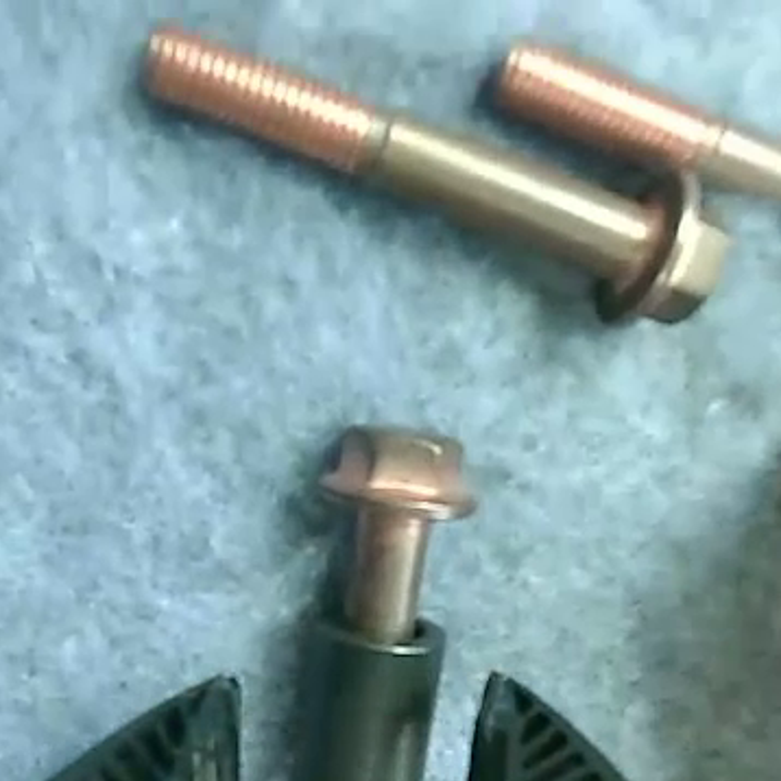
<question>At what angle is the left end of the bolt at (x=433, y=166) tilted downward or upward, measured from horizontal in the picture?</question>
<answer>21° up</answer>
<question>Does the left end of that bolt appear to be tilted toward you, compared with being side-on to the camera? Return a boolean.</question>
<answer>true</answer>
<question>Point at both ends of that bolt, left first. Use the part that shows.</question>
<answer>(x=146, y=53) and (x=718, y=276)</answer>
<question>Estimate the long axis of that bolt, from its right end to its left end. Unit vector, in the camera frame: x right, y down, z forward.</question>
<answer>[-0.92, -0.32, -0.21]</answer>
